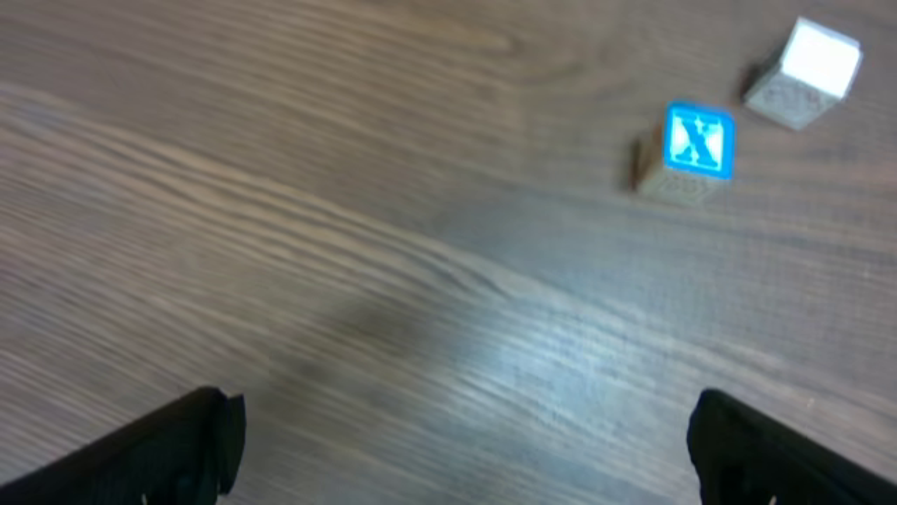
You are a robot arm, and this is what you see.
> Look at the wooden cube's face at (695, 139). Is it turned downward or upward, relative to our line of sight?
Up
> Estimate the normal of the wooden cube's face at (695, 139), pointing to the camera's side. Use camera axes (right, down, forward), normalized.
[-0.03, -0.24, -0.97]
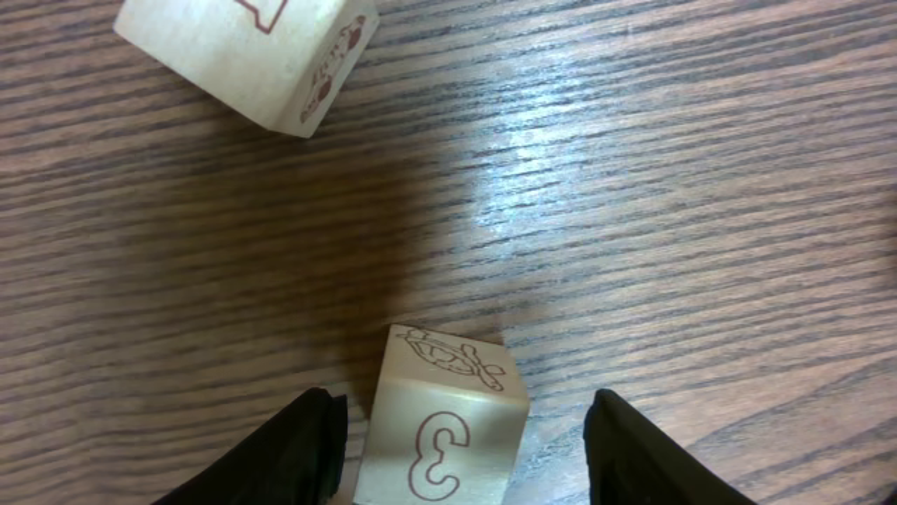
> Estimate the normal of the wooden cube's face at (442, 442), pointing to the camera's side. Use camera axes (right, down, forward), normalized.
[0.05, 0.23, -0.97]
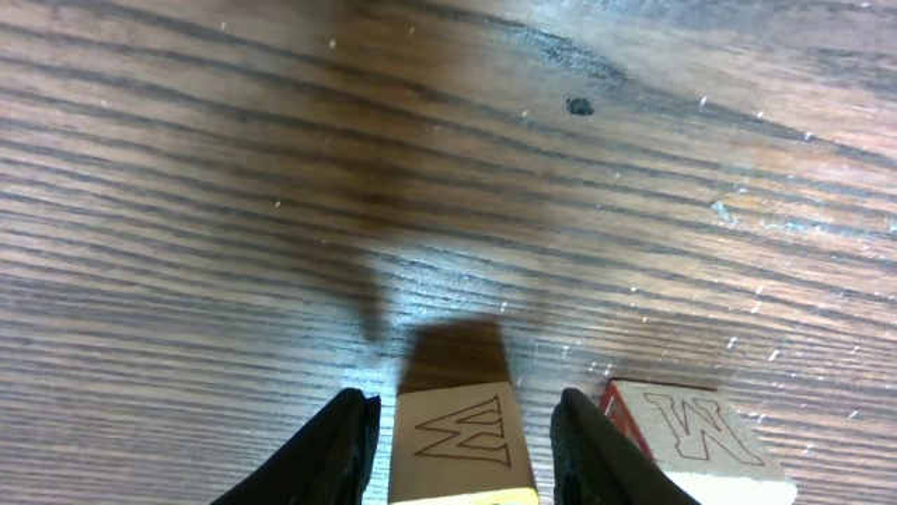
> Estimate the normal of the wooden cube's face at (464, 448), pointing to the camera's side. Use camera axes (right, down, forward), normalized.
[-0.08, -0.93, -0.36]
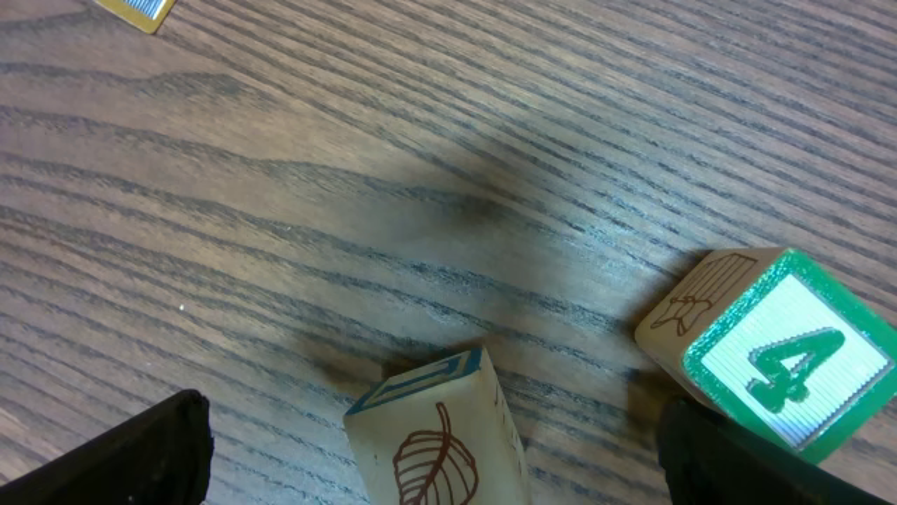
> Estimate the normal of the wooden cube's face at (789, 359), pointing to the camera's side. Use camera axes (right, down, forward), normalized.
[-0.15, -0.01, -0.99]
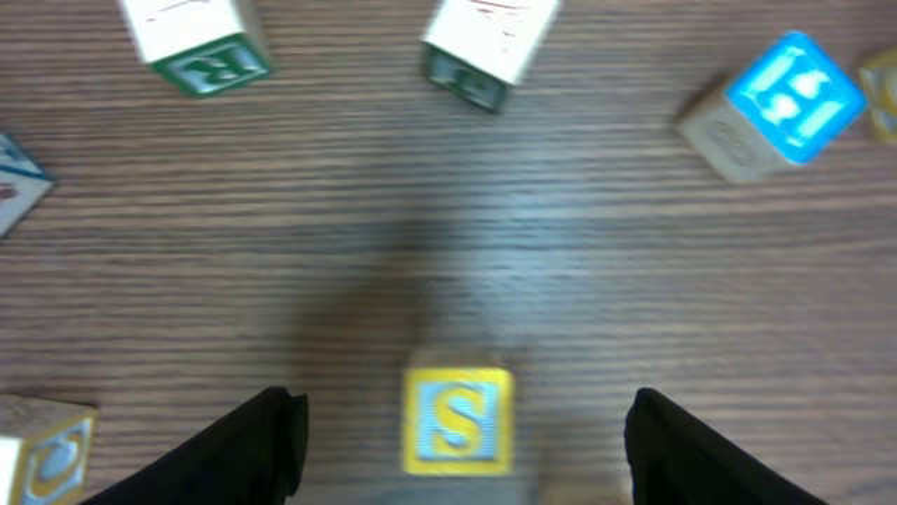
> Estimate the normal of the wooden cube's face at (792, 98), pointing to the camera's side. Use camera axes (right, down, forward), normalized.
[-0.05, -0.01, -1.00]
